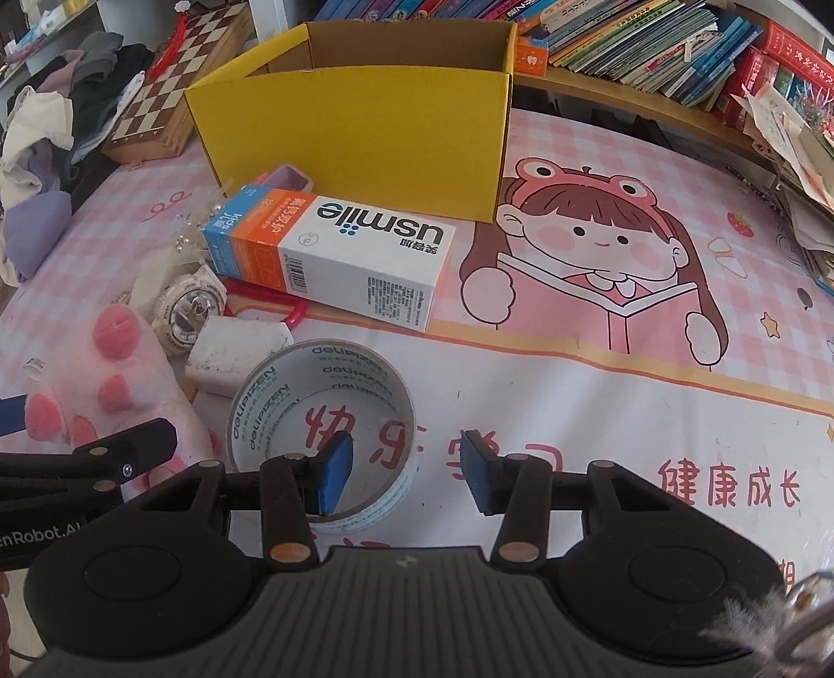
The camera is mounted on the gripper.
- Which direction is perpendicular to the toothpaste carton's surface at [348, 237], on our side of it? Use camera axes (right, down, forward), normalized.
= (0.10, -0.55, -0.83)
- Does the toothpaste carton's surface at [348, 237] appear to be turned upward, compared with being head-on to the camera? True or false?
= True.
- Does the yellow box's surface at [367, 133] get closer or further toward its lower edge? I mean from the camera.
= Further.
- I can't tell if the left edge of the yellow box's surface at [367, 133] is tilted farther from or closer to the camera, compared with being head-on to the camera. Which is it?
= Farther.
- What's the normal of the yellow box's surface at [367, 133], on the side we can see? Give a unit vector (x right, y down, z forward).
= (-0.22, 0.82, -0.53)
